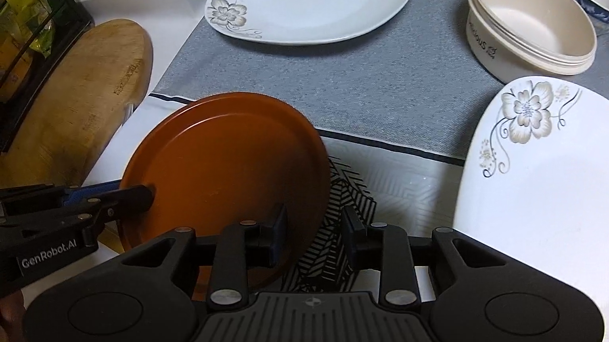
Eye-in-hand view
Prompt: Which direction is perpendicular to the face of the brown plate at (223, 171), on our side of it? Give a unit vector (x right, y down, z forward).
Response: [-0.19, -0.35, -0.92]

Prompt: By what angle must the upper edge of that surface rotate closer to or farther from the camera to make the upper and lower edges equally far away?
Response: turn it 23 degrees closer to the camera

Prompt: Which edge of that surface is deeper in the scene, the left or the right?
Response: the left edge

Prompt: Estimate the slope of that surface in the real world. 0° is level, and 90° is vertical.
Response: 1 degree

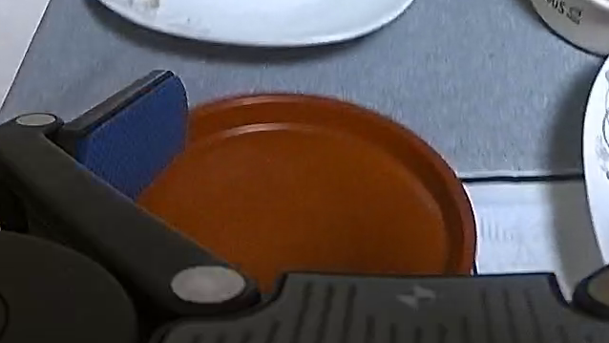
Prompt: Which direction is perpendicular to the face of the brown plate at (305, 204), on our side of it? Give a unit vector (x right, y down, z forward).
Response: [-0.01, -0.56, -0.83]

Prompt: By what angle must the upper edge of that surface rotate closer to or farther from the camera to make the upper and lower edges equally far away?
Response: turn it 31 degrees closer to the camera

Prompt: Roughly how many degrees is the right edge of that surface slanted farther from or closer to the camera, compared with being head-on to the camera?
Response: 1 degree closer to the camera

